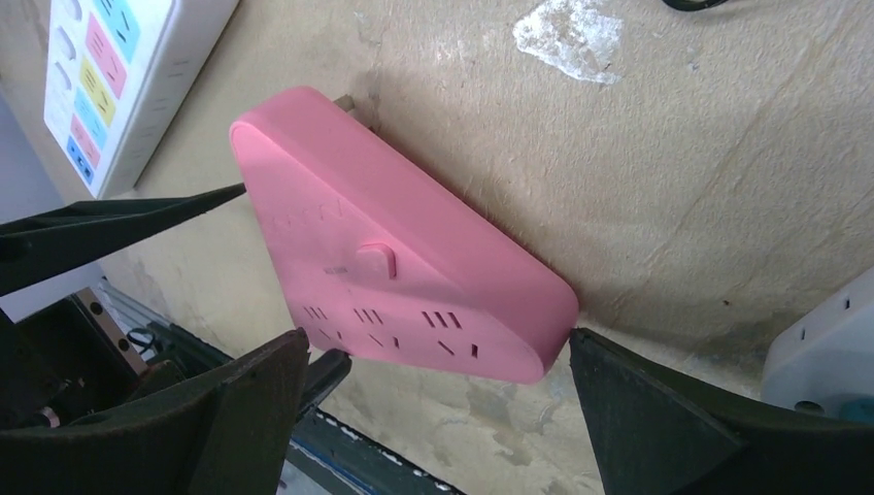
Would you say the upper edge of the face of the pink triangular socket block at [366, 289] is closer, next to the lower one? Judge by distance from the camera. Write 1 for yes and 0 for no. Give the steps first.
Normal (right, down, forward): (-0.55, 0.57, -0.61)
Result: 1
